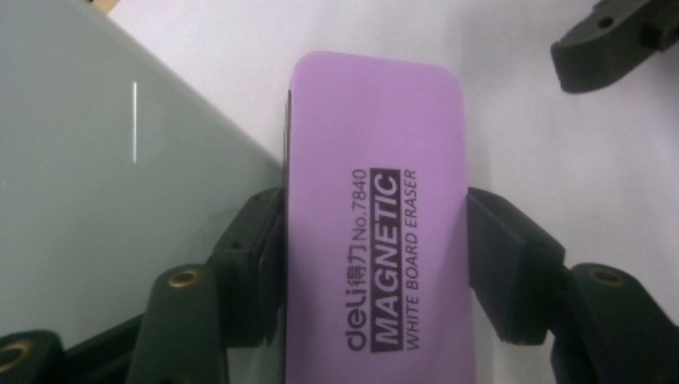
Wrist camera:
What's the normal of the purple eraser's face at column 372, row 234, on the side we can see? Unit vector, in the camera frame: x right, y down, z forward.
(0.20, -0.14, -0.97)

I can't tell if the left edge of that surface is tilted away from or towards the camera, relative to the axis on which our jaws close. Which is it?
Towards.

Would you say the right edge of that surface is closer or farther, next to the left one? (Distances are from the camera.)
Farther.

